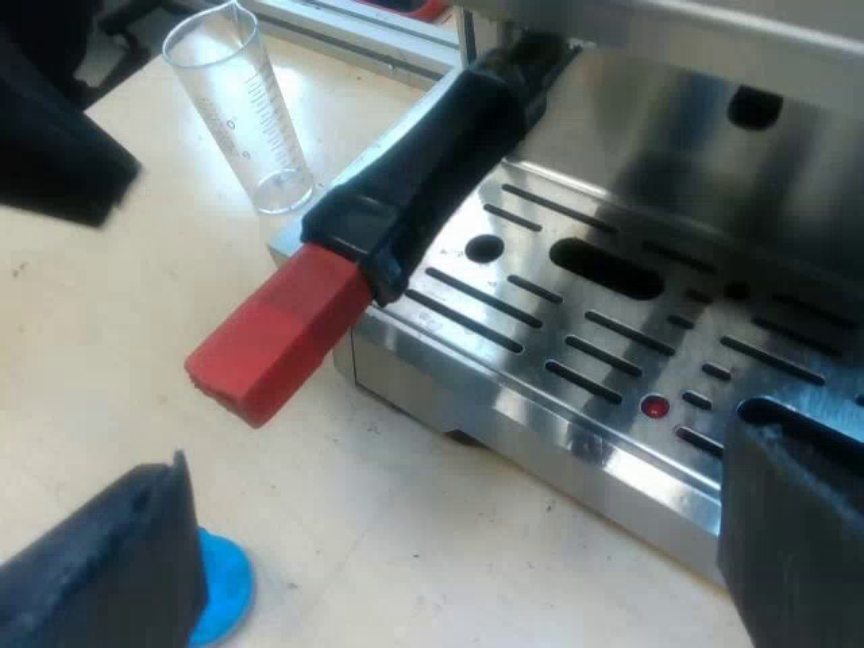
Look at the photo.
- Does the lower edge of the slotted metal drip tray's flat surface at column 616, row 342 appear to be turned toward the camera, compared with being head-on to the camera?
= Yes.
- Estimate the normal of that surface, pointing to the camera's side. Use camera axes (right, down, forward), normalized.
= (-0.21, -0.59, -0.78)
